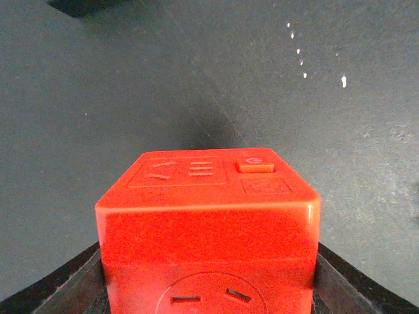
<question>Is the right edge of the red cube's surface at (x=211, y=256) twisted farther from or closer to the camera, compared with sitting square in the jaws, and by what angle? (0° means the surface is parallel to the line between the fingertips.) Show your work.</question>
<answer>Normal (right, down, forward): [0.00, 0.22, -0.98]
Line between the fingertips: [1.00, 0.00, -0.02]
Result: 1° farther from the camera</answer>
